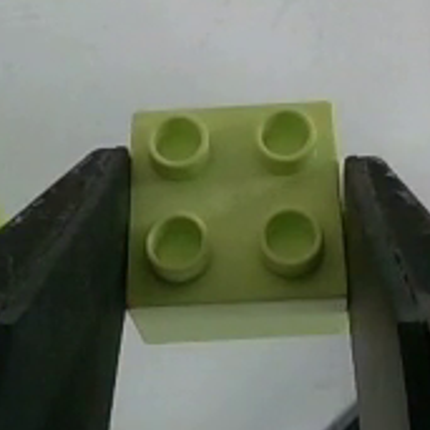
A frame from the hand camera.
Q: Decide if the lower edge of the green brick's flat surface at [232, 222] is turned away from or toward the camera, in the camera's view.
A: toward
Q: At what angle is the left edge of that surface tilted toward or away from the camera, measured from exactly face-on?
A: away by 1 degree
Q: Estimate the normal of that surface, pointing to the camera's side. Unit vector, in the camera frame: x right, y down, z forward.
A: (-0.03, -0.39, -0.92)
